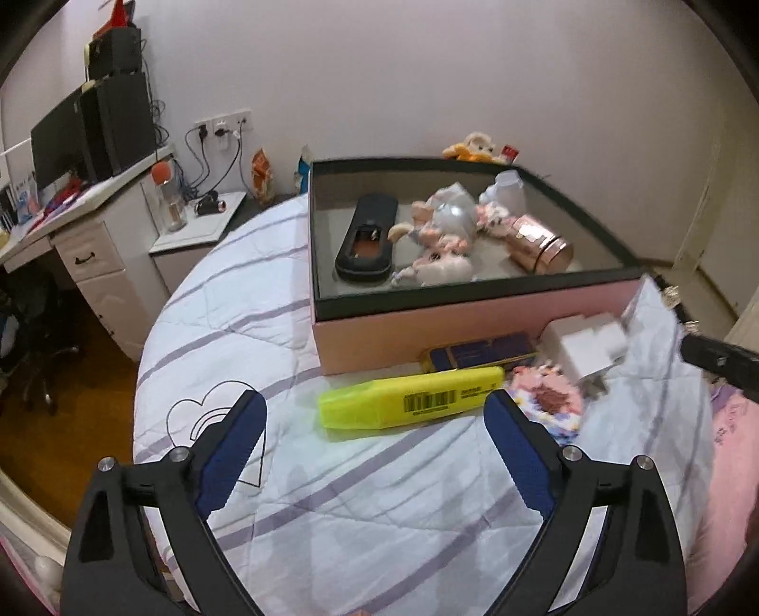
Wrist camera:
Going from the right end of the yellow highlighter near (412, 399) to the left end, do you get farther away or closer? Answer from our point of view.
Closer
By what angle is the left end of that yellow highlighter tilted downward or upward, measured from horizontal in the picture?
10 degrees down
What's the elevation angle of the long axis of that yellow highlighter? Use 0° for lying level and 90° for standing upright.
1 degree
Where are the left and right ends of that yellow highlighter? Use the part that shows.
(318, 412) and (505, 379)
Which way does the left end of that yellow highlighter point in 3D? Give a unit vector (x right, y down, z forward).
[-0.98, 0.09, -0.19]
